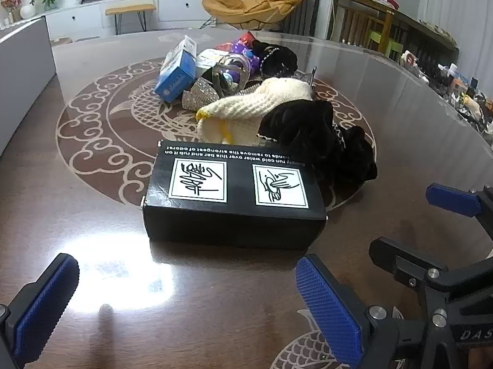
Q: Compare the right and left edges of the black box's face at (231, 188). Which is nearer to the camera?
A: the left edge
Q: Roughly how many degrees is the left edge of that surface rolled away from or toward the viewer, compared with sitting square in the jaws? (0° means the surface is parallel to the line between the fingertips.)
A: 0 degrees
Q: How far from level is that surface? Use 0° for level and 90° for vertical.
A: 4 degrees
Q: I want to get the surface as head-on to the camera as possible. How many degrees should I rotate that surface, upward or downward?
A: turn it downward by 39 degrees
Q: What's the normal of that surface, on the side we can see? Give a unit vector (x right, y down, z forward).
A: x=0.19, y=-0.64, z=-0.74
